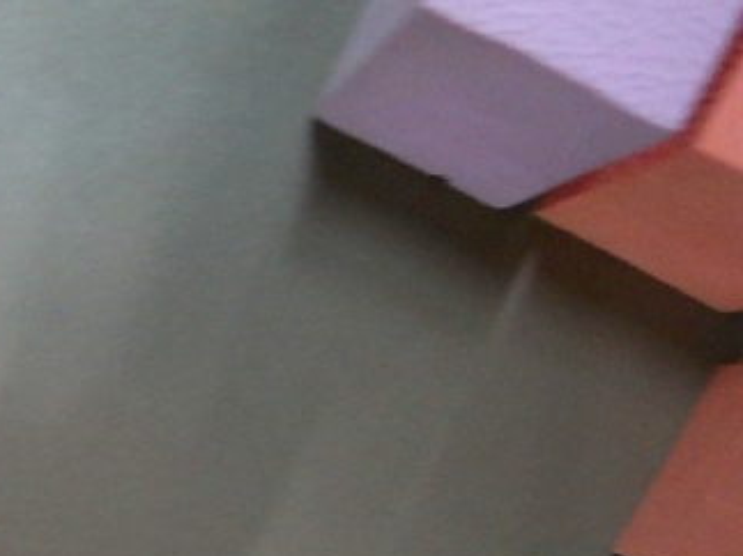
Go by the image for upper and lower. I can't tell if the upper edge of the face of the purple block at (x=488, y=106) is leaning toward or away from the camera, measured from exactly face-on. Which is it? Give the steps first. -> Normal (right, down, forward): [-0.39, 0.87, -0.30]
Result: toward
